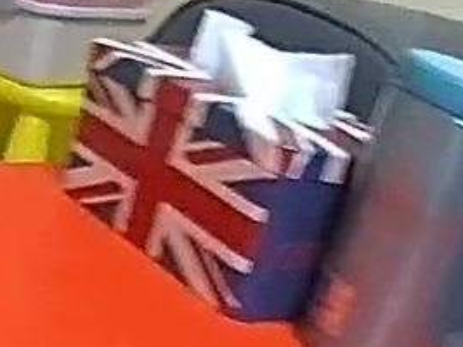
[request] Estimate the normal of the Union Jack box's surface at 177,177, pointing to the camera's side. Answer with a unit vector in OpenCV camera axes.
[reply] x=-0.75, y=-0.02, z=-0.66
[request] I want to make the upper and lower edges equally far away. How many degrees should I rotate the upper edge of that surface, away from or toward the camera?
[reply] Turn it toward the camera by 1°
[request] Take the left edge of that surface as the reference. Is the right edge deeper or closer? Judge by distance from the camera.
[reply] Closer
